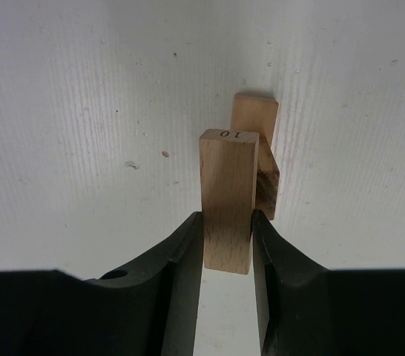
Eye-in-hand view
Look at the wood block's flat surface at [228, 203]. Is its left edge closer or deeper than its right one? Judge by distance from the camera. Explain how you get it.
Normal (right, down, forward): (-0.24, 0.41, -0.88)
Result: Deeper

